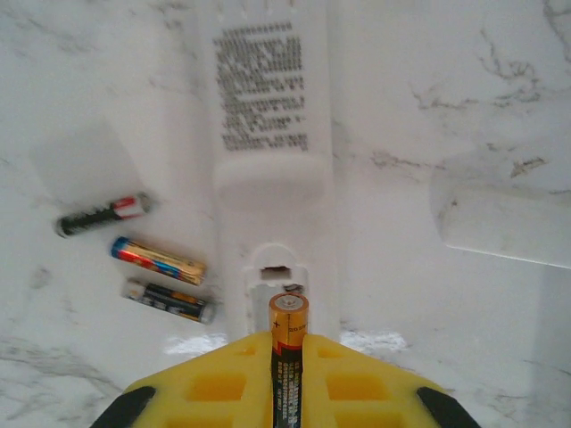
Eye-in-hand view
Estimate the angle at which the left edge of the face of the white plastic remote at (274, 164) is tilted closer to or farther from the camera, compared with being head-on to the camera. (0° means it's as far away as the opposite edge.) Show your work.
Normal (right, down, forward): [-0.11, 0.16, -0.98]
Result: Farther by 8°.
